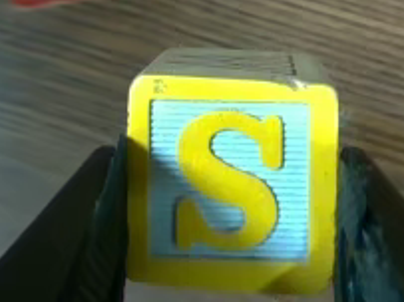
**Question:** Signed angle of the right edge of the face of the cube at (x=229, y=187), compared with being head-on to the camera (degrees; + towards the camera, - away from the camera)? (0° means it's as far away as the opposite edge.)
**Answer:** 4

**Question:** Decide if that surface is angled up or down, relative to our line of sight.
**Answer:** down

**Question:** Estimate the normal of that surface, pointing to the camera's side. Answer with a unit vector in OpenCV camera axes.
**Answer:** (-0.11, 0.29, -0.95)

